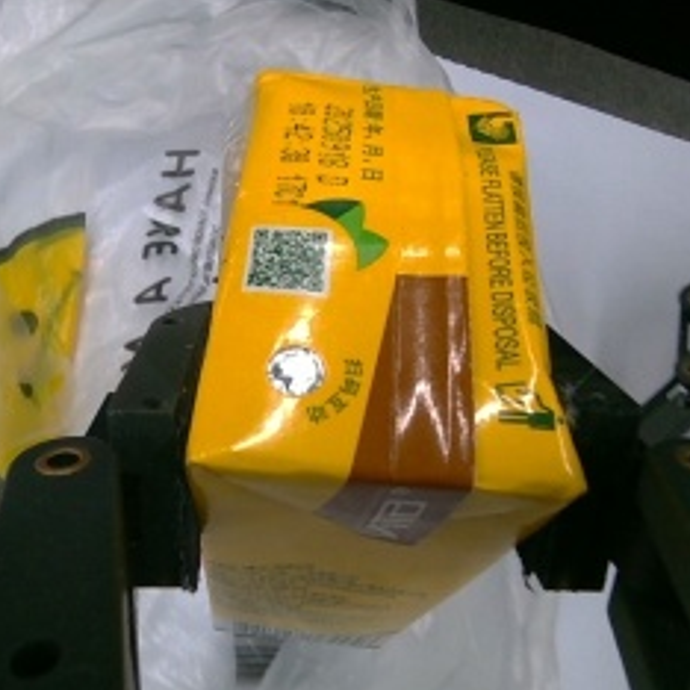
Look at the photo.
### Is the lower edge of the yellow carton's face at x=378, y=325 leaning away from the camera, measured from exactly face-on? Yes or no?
no

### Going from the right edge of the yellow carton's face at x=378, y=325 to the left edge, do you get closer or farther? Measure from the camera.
closer

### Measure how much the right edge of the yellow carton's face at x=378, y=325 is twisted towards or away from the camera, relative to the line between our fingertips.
away by 3 degrees

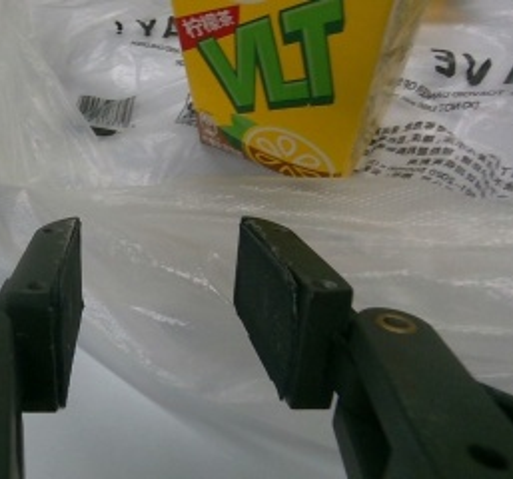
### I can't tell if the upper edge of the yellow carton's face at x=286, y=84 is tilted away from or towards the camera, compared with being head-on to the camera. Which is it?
towards

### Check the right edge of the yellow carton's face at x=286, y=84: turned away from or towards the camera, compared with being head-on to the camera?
towards

